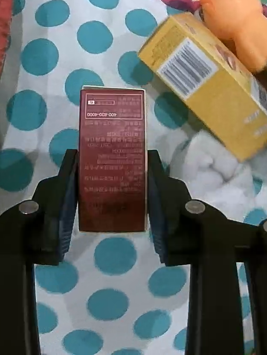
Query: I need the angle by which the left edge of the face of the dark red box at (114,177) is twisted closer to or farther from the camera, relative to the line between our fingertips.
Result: 6 deg closer.
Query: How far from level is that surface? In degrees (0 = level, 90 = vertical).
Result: 4 deg.
